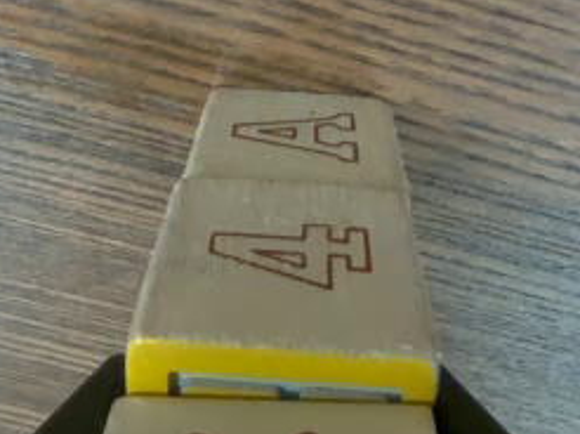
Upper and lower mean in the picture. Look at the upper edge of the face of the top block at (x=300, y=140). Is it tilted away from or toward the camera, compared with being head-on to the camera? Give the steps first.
Normal (right, down, forward): (0.06, -0.84, -0.54)
Result: away
